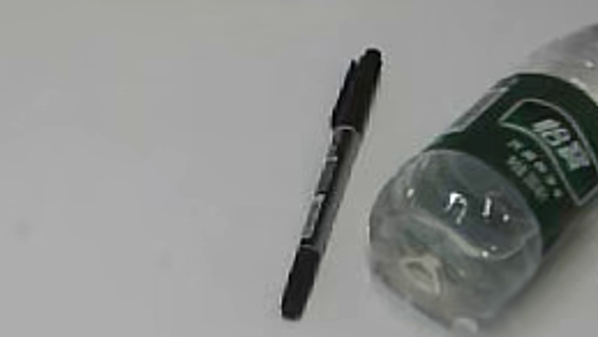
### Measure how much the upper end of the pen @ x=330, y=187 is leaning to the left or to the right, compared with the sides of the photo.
Right by 17 deg

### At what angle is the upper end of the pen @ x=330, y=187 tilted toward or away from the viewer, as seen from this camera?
Away by 41 deg

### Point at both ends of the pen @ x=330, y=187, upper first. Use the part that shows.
x=371, y=50 and x=290, y=320

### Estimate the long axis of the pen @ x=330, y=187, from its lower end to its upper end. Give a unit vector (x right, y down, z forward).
(0.23, -0.72, 0.65)

